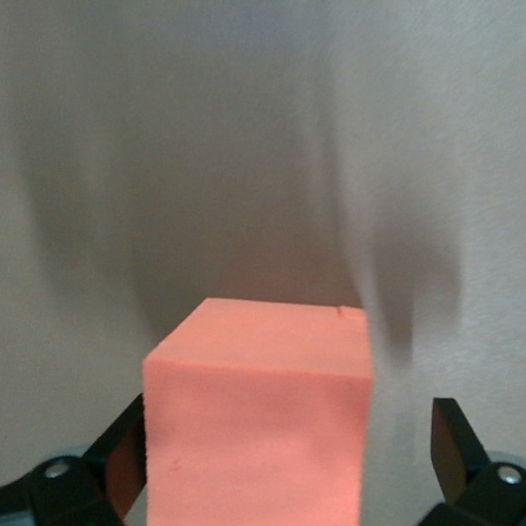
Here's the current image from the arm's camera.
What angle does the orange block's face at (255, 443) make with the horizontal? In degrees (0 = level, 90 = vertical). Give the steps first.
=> Normal (right, down, forward): [-0.19, 0.21, -0.96]
Up: [-0.20, 0.21, -0.96]
Result: 1°.
